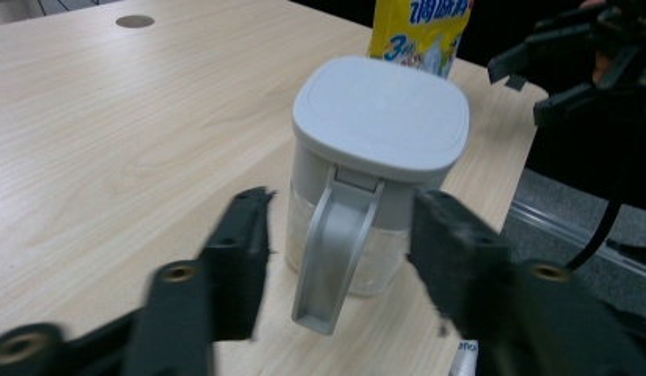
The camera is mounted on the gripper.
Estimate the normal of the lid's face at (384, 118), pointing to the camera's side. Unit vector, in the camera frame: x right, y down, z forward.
x=0.13, y=-0.70, z=-0.70

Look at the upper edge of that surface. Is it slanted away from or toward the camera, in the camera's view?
away

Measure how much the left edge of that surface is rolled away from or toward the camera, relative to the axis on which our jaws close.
6° toward

